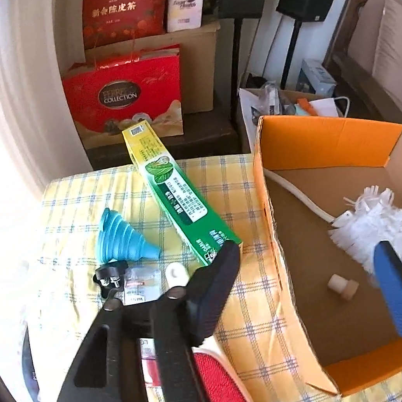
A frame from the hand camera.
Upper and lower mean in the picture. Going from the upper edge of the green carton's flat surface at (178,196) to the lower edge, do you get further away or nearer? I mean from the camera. nearer
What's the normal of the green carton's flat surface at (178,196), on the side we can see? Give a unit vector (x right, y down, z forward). [-0.08, -0.56, -0.82]
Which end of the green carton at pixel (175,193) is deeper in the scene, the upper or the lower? upper
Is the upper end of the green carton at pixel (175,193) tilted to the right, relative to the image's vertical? no
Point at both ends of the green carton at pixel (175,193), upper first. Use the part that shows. (132,124) and (226,258)
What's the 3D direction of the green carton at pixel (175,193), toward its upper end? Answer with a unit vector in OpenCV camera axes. [-0.55, -0.66, 0.51]
